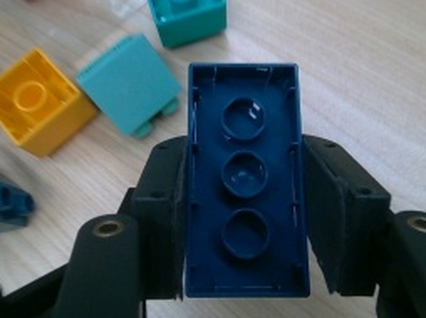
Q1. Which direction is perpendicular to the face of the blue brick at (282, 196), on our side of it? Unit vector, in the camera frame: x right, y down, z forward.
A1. [0.00, -0.21, -0.98]

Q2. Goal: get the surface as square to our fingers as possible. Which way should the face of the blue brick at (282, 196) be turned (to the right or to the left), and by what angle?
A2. turn it 1° to the right

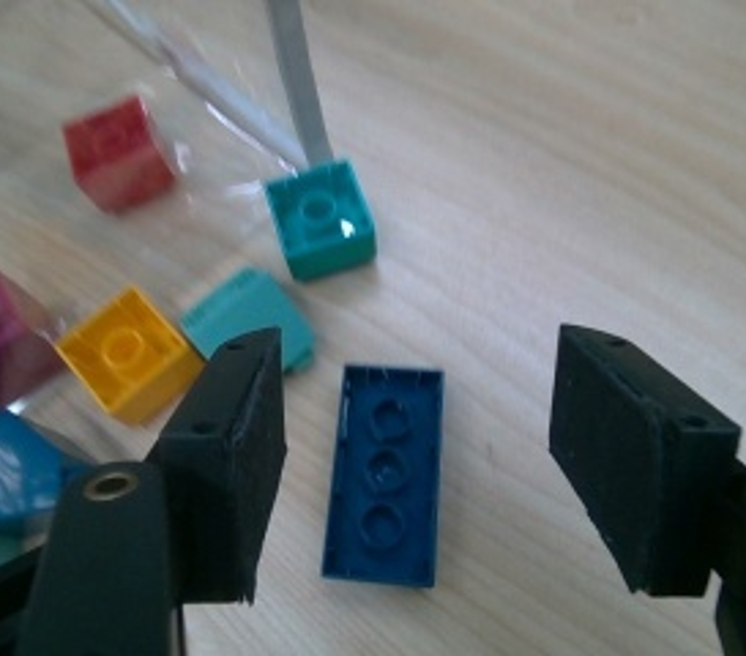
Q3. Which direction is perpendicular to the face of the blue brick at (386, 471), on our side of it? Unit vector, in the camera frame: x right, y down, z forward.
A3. [-0.05, -0.39, -0.92]

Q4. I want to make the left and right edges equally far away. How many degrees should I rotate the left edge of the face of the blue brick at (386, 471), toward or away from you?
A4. turn it 2° toward me

